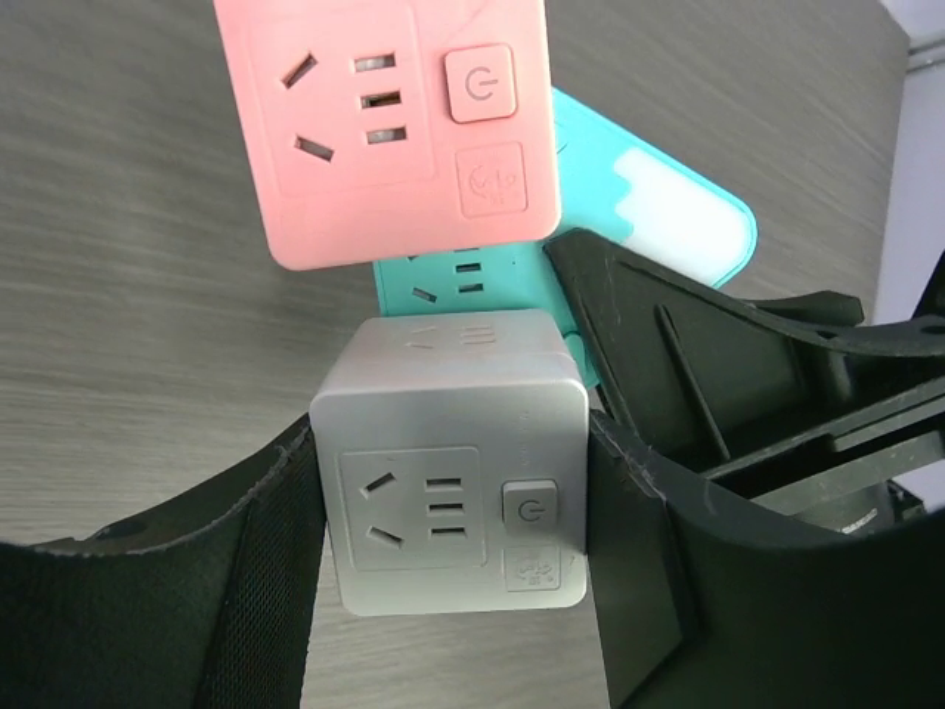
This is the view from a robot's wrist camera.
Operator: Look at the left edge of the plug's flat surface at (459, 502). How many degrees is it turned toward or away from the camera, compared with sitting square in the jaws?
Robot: 1° away
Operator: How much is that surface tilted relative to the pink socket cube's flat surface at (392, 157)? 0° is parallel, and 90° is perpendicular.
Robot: 6°
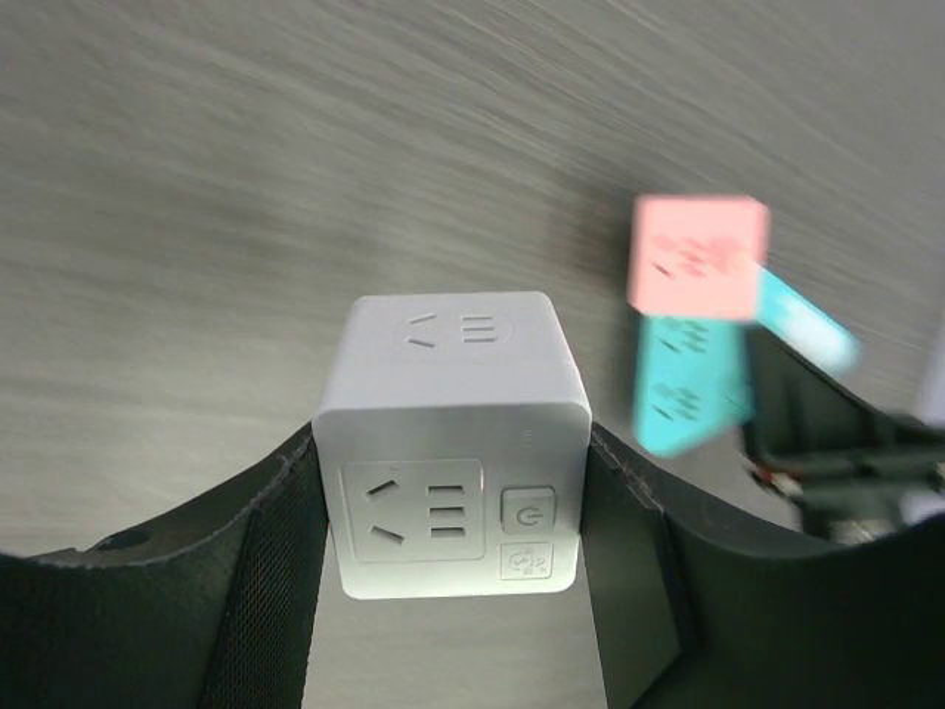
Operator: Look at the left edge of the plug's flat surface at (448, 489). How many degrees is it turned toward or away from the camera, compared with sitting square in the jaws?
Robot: 2° toward
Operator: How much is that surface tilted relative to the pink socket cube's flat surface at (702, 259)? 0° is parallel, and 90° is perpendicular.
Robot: 23°
